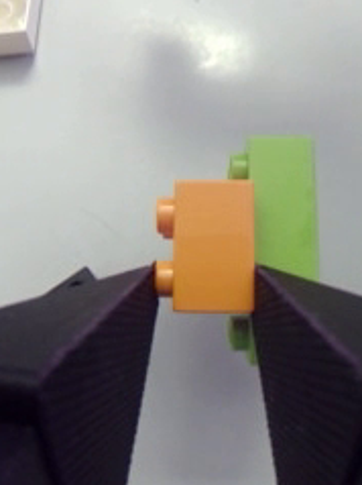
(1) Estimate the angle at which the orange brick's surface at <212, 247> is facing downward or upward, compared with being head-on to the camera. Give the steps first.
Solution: Normal (right, down, forward): [-0.03, -0.08, -1.00]
Result: 4° upward
